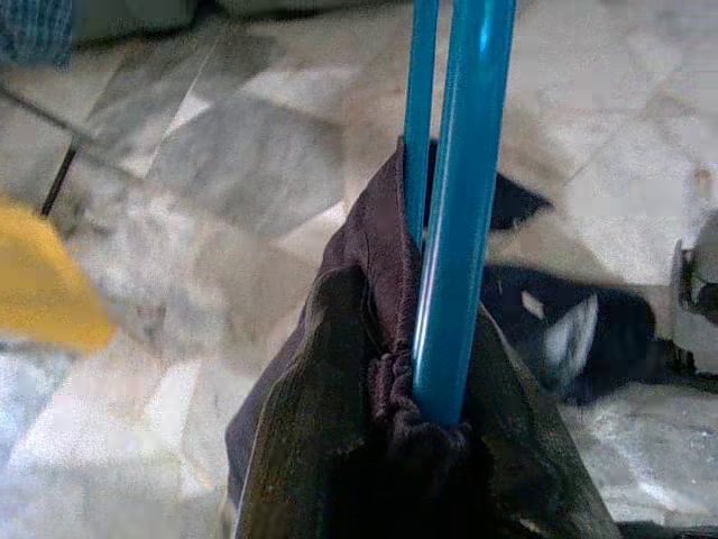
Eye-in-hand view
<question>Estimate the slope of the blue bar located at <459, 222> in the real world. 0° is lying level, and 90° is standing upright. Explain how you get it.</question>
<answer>Ends: upper <486, 0>; lower <433, 423>
Axis, lower to upper (right, down, forward): (0.13, -0.99, -0.01)
Up: (-0.25, -0.37, -0.89)
Result: 20°</answer>
